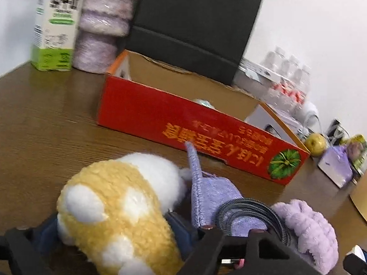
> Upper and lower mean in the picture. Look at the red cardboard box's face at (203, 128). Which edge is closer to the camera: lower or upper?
Upper.
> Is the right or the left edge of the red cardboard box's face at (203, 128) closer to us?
Left.
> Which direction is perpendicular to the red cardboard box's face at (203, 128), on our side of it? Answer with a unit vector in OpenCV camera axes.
[0.08, 0.52, -0.85]
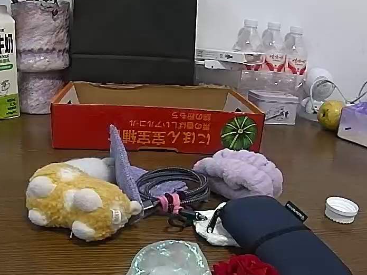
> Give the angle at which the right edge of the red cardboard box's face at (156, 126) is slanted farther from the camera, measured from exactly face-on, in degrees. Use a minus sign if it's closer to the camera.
4
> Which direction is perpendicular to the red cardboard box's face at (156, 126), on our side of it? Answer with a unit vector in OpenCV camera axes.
[0.12, 0.33, -0.94]
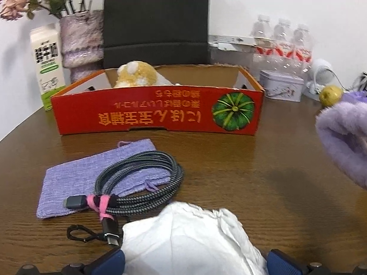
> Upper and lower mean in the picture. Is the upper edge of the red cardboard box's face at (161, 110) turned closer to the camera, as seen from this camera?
Yes.
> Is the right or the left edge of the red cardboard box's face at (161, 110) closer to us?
Right.
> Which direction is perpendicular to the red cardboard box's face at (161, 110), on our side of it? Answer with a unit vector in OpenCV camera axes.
[-0.09, 0.48, -0.87]
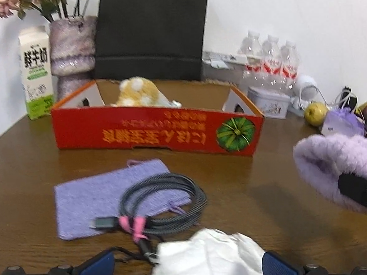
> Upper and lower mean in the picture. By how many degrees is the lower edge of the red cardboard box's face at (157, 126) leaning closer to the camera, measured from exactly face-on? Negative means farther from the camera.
-24
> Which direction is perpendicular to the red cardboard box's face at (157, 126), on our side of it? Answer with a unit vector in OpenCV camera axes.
[0.02, 0.44, -0.90]
